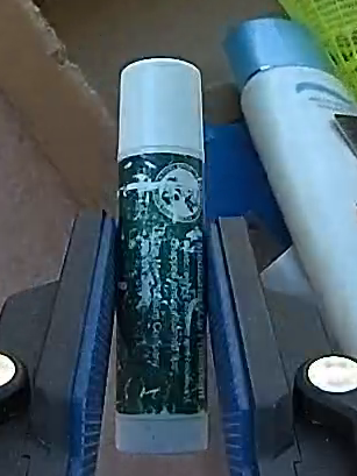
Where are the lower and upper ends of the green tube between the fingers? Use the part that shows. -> (164, 454) and (160, 57)
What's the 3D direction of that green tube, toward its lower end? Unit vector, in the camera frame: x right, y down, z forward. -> (0.02, 0.98, -0.20)
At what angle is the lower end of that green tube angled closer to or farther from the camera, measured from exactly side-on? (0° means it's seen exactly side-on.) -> 11 degrees closer to the camera.
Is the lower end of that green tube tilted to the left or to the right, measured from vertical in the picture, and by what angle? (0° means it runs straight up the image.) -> 1 degree to the right.
